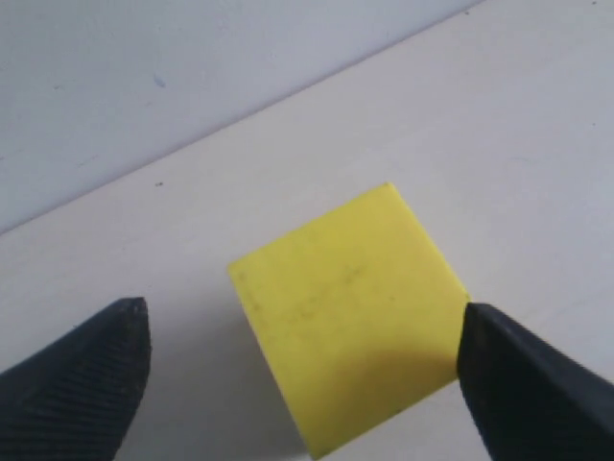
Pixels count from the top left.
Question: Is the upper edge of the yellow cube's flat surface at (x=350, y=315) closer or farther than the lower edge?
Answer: Farther

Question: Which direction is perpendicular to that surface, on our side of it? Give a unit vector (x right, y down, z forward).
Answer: (-0.10, -0.38, -0.92)

